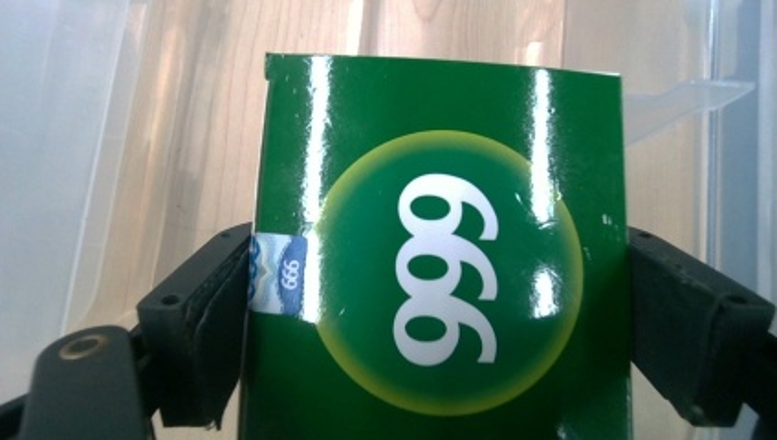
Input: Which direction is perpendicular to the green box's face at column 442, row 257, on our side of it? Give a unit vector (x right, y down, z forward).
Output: (0.01, -0.11, -0.99)
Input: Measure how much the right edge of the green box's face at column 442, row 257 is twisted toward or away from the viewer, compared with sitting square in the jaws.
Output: 0°
